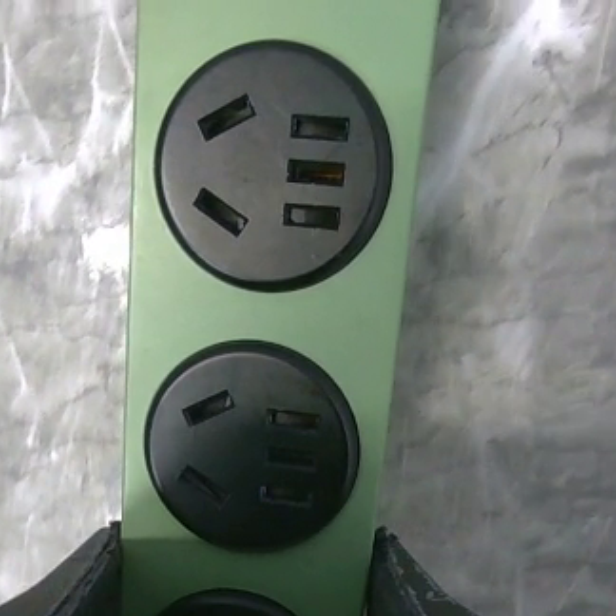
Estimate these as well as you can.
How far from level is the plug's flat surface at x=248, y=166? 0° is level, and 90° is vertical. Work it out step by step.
Normal (right, down, forward): (-0.04, 0.00, -1.00)
Up: (-0.21, 0.05, -0.98)
Result: 10 degrees
